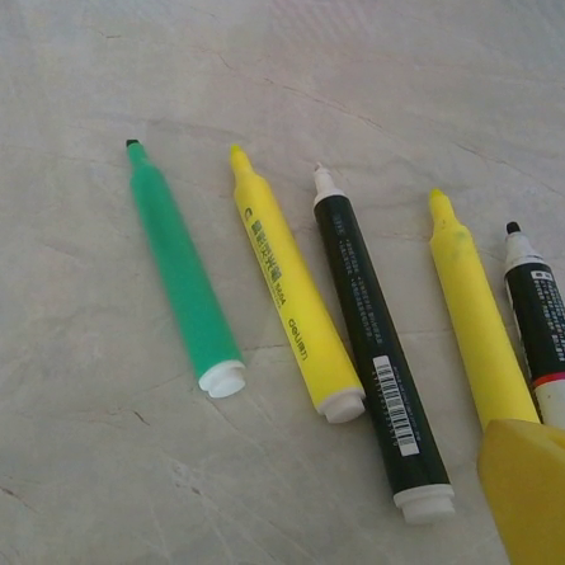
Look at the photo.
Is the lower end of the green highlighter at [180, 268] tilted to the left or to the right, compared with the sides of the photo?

right

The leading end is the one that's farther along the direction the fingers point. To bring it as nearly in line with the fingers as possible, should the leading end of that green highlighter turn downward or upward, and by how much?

turn it 26° down

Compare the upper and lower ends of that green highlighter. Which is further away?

upper

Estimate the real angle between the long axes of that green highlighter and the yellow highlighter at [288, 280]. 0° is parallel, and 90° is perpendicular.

5°

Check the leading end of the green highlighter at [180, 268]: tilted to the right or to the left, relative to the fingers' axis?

left

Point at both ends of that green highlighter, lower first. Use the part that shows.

[231, 395] and [130, 140]

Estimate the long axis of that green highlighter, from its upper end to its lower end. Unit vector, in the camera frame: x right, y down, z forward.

(0.41, 0.76, -0.50)

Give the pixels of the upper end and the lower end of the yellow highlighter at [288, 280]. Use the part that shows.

[231, 145] and [346, 421]

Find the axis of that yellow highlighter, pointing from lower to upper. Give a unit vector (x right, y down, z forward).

(-0.32, -0.79, 0.52)

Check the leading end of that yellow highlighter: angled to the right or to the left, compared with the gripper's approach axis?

left

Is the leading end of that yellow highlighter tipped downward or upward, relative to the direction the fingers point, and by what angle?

27° up

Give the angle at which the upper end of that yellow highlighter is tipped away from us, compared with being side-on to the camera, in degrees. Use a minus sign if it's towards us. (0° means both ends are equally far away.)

35

